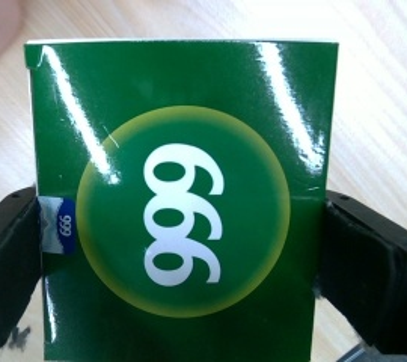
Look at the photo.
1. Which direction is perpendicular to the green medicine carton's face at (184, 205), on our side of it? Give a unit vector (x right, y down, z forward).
(0.14, 0.15, -0.98)
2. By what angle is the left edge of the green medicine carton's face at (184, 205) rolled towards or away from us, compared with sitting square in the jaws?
away by 3 degrees
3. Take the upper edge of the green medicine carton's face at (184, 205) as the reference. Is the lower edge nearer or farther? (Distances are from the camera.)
farther
